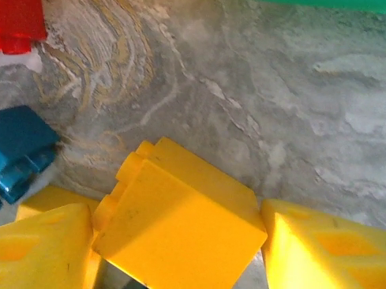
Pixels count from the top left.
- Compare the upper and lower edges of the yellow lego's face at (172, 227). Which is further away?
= lower
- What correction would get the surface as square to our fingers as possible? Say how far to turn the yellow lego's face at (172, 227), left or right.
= turn it 3° right
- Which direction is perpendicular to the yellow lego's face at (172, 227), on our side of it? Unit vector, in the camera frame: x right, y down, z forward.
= x=0.01, y=0.18, z=-0.98
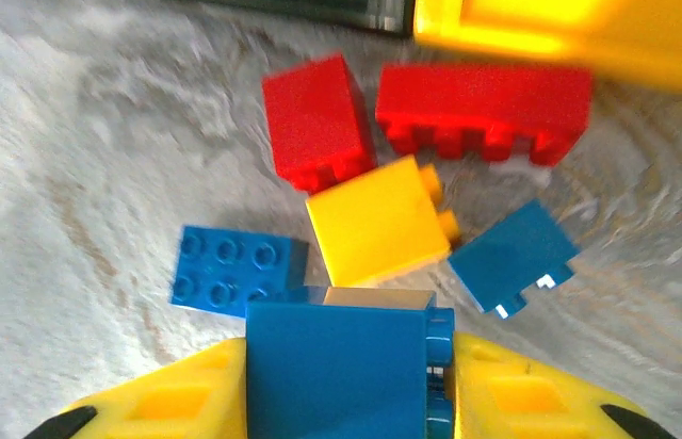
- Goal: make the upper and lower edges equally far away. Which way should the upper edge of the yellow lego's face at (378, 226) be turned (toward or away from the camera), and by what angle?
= turn it 7° toward the camera
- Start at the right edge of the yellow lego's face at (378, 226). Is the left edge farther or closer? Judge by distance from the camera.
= farther
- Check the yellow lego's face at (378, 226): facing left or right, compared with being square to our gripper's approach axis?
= left
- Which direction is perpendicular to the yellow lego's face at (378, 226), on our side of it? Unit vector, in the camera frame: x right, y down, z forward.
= x=-0.28, y=-0.14, z=-0.95
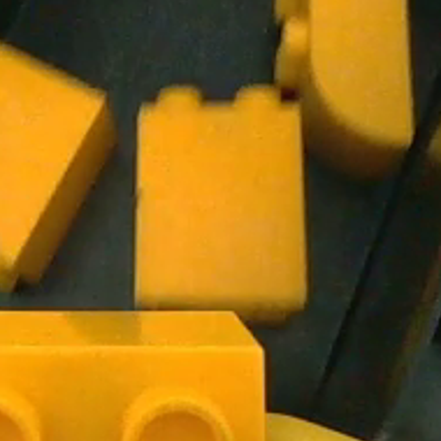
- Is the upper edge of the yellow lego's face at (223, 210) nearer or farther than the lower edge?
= farther
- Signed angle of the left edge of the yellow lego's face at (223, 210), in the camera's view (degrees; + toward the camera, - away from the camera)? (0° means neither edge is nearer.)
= 1
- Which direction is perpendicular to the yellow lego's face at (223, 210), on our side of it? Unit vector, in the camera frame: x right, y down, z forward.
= x=0.01, y=-0.19, z=-0.98
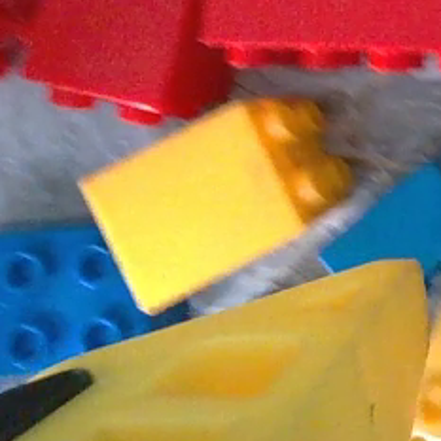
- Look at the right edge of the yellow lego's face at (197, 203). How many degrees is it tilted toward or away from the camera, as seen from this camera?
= 26° toward
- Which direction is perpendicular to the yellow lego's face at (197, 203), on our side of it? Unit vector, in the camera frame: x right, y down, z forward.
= x=-0.41, y=0.20, z=-0.89
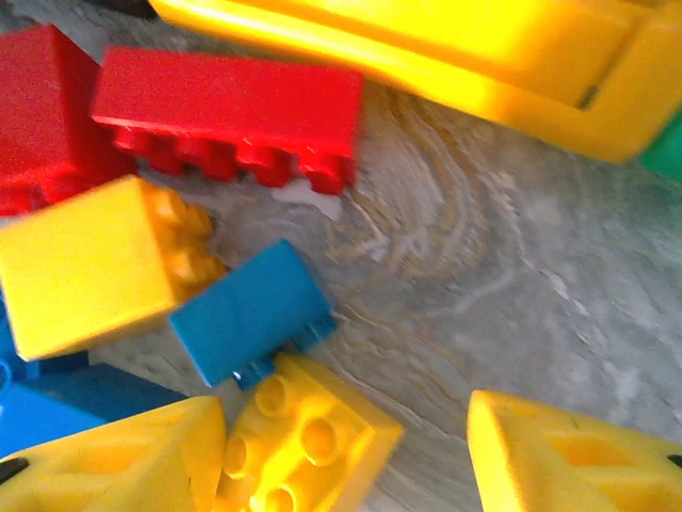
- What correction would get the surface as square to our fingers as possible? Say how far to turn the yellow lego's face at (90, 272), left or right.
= turn it 4° right
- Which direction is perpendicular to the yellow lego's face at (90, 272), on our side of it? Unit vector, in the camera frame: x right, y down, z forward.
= x=-0.07, y=-0.11, z=-0.99
